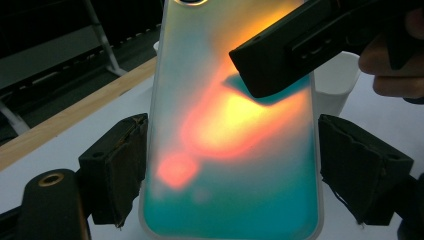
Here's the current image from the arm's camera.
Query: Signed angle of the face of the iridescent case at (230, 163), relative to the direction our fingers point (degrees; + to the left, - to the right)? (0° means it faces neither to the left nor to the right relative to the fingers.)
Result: 0
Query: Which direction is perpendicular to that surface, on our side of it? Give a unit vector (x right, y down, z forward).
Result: (-0.01, -0.15, -0.99)
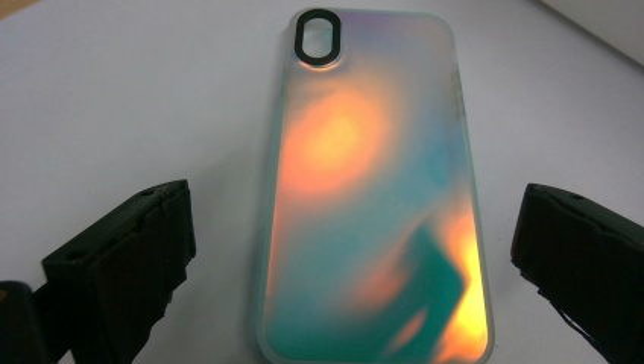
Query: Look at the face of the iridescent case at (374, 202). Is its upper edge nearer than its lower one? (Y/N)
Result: N
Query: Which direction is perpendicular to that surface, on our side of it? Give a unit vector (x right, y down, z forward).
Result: (0.04, -0.37, -0.93)
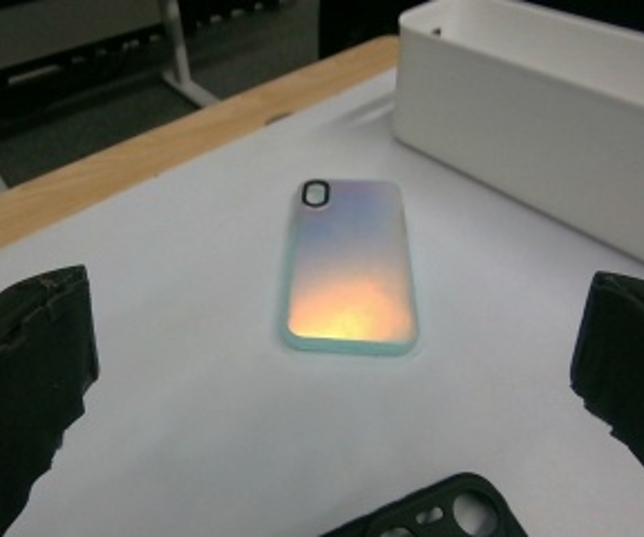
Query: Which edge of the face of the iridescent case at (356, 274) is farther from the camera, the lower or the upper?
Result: the upper edge
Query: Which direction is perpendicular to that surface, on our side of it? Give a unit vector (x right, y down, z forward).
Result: (0.00, -0.68, -0.74)
